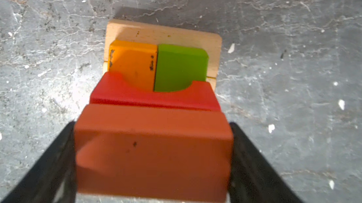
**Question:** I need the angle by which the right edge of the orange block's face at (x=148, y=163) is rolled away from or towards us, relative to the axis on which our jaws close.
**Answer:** 3 degrees towards

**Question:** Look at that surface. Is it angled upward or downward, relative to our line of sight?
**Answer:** Down

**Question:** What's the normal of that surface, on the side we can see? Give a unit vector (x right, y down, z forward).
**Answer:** (0.07, 0.47, -0.88)

